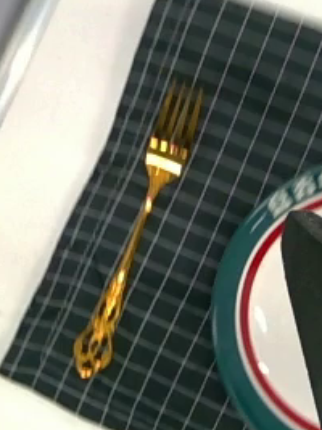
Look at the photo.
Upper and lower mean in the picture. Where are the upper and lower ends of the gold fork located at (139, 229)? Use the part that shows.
(192, 87) and (82, 378)
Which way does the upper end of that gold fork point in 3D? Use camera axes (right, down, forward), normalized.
(0.35, -0.93, -0.04)
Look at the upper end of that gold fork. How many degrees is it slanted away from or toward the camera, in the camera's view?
toward by 4 degrees
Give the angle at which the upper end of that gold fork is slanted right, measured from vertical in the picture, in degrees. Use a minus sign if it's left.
21
